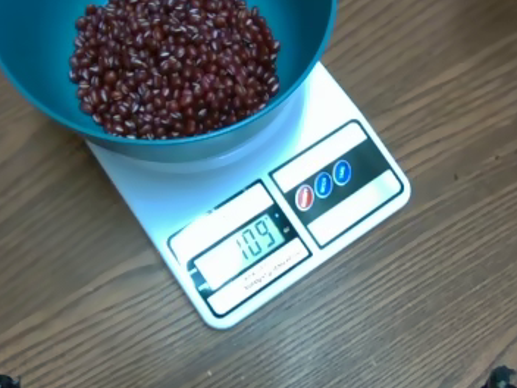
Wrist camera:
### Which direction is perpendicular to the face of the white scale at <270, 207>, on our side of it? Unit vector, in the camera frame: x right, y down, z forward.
[0.10, -0.24, -0.97]

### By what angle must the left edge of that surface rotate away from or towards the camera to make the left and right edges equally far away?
Turn it 7 degrees away from the camera

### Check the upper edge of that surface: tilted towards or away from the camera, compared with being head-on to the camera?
Away from the camera

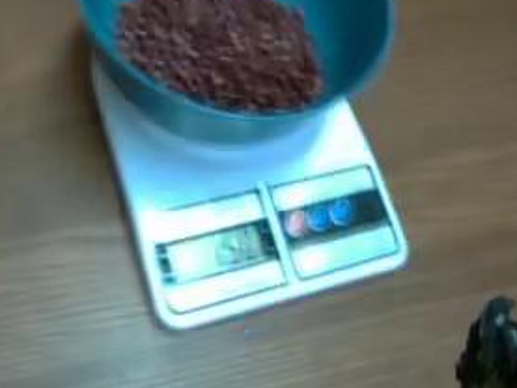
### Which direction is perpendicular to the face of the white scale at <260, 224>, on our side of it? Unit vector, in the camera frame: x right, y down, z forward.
[0.29, -0.29, -0.91]

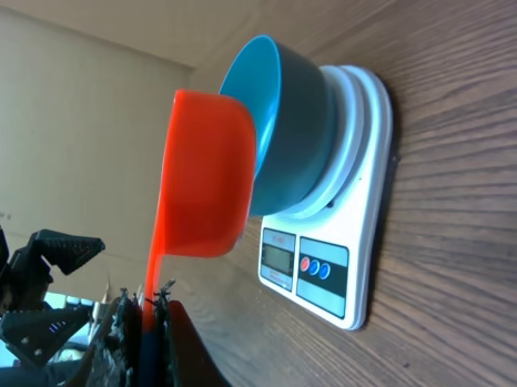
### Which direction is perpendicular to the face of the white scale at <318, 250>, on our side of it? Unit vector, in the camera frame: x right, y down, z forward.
[-0.89, -0.10, -0.45]

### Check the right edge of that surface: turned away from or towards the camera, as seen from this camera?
Towards the camera

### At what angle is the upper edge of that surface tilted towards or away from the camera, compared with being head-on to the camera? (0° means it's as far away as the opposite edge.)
4 degrees away from the camera

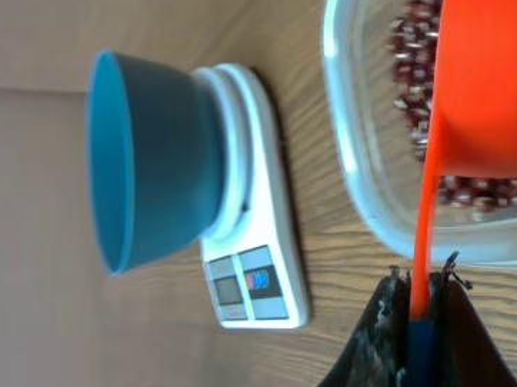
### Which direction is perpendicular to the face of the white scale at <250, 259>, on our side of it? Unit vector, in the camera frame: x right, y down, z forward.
[-0.89, 0.19, -0.42]

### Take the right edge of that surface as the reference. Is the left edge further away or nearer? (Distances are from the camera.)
Further away

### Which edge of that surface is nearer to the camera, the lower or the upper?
The upper edge

